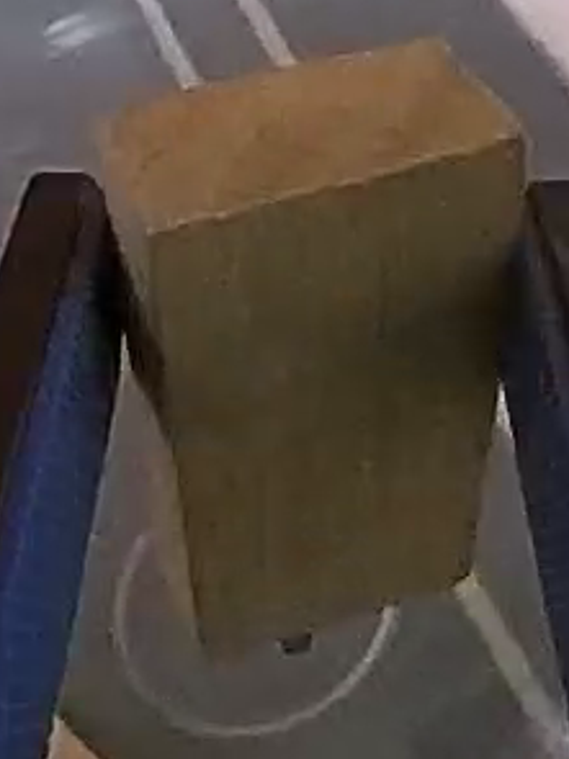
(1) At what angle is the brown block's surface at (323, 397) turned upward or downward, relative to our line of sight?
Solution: 47 deg downward
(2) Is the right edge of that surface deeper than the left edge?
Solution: yes
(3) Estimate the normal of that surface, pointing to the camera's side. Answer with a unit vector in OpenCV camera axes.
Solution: [0.23, 0.70, -0.67]
